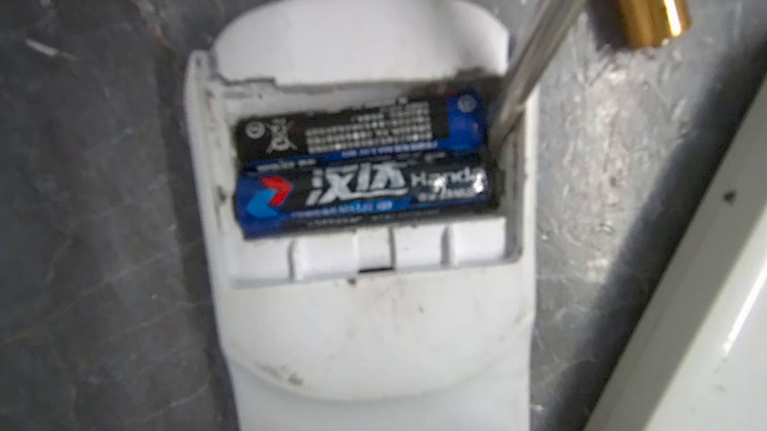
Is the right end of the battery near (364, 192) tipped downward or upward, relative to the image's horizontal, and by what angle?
7° upward

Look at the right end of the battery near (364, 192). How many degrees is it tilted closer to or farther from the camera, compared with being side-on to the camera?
2° farther from the camera

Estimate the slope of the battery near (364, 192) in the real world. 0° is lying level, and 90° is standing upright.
2°

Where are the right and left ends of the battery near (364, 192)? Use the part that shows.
(491, 176) and (235, 209)

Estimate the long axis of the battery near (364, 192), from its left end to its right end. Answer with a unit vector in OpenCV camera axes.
(0.99, -0.13, 0.07)

